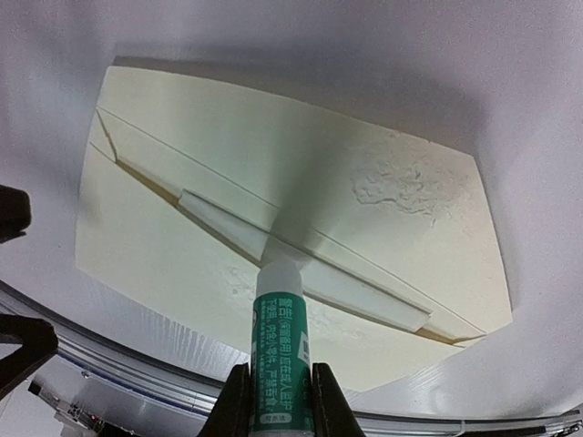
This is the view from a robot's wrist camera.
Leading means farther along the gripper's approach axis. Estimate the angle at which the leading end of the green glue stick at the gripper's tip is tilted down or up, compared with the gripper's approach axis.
16 degrees up
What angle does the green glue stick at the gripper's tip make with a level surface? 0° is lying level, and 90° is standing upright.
80 degrees
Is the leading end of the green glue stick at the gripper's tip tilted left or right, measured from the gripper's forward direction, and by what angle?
1 degree left
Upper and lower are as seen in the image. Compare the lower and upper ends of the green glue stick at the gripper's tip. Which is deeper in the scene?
Upper
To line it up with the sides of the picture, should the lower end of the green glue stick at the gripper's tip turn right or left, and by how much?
Turn it 2 degrees left
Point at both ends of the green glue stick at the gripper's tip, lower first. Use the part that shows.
(282, 436) and (278, 261)
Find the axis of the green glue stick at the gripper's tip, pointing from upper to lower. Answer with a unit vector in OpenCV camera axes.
(0.05, 0.67, -0.74)
